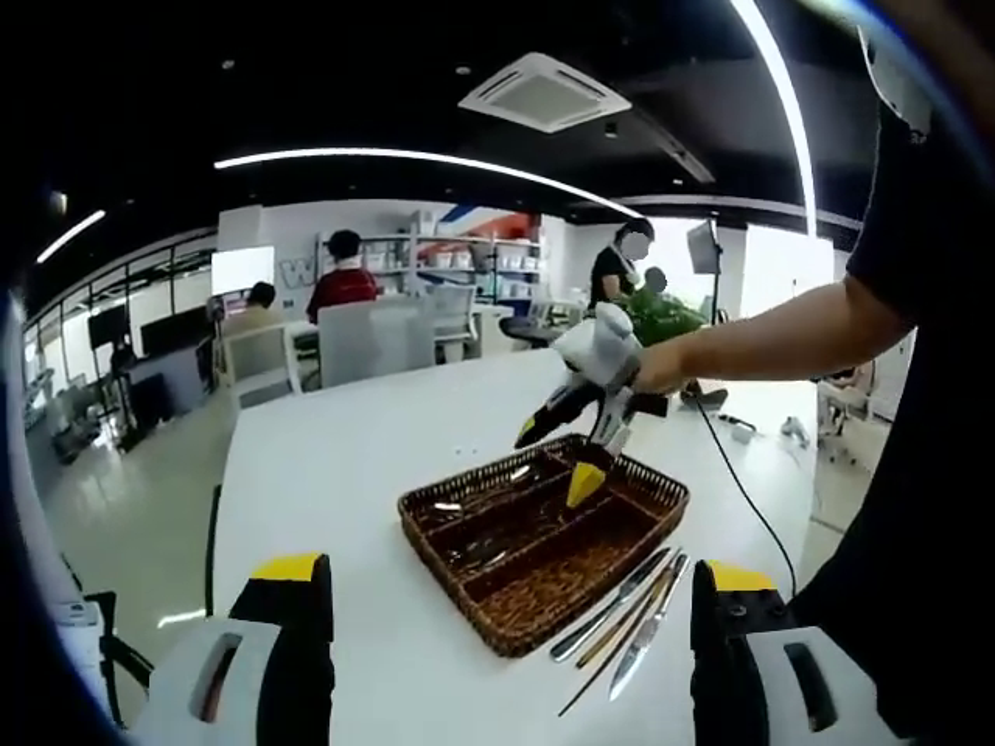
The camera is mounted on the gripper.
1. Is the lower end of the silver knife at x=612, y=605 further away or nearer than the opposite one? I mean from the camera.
Nearer
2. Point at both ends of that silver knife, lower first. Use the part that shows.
x=554, y=659 and x=664, y=545
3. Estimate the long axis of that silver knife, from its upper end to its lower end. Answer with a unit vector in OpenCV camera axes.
(-0.77, 0.17, -0.61)
